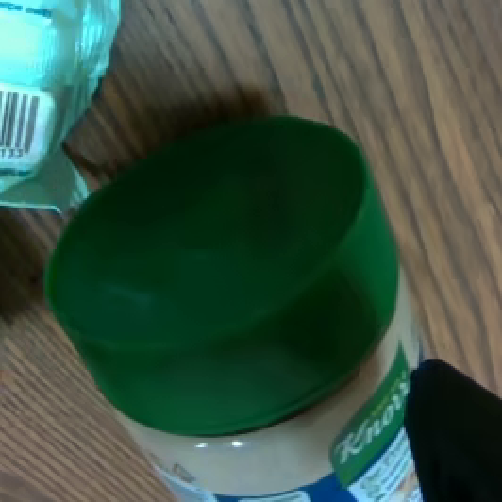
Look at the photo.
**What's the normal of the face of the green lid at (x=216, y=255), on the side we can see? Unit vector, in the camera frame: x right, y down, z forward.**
(-0.29, -0.62, -0.73)

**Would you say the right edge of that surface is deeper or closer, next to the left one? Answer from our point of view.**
Closer.

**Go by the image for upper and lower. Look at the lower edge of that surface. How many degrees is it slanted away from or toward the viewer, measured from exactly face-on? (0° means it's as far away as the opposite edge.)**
41° toward.

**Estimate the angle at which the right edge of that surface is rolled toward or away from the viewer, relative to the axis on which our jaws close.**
20° toward.

